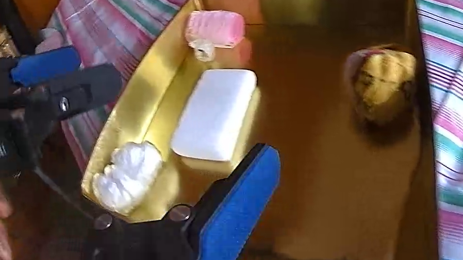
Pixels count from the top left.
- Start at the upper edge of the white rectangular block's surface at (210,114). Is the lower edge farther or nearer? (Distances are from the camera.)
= Nearer.
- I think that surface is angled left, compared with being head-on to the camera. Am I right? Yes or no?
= Yes.
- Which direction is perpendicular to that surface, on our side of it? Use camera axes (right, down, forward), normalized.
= (-0.34, -0.60, -0.72)
